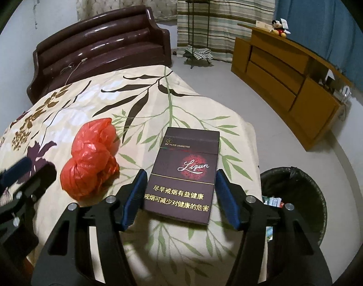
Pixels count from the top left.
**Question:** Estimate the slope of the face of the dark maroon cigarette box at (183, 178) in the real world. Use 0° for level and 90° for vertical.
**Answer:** 2°

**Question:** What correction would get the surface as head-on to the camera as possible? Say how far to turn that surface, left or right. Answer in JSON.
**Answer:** {"turn": "right", "degrees": 5}

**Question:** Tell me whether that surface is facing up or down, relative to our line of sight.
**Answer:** up

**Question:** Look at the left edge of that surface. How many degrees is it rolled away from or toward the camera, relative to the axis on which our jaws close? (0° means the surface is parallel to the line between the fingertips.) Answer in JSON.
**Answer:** {"direction": "away", "degrees": 5}

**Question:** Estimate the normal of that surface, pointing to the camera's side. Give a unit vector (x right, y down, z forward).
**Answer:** x=-0.09, y=-0.61, z=-0.79

